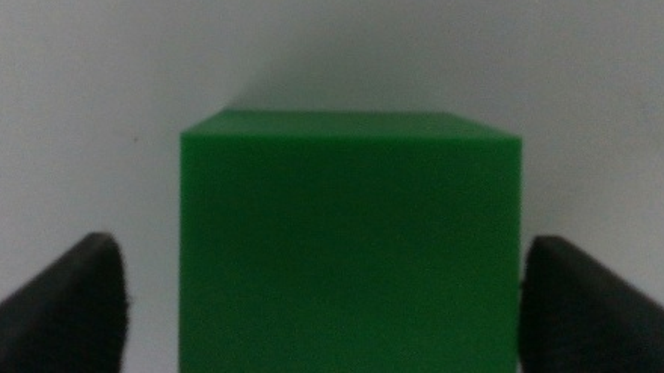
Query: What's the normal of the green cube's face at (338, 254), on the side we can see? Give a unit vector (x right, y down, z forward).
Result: x=0.08, y=0.18, z=-0.98
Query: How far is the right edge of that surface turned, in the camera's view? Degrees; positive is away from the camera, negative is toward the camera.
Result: 5
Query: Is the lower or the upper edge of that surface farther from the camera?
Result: Lower
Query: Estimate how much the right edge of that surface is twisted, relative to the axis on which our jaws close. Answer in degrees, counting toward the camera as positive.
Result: -1
